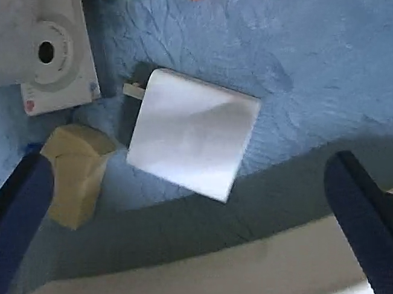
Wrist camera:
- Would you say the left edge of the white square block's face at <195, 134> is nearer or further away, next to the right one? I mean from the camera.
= further away
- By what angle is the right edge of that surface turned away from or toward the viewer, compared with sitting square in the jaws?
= 12 degrees toward the viewer
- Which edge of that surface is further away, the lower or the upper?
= the lower edge
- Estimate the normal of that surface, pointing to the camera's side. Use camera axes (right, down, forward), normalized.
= (-0.19, 0.22, -0.96)
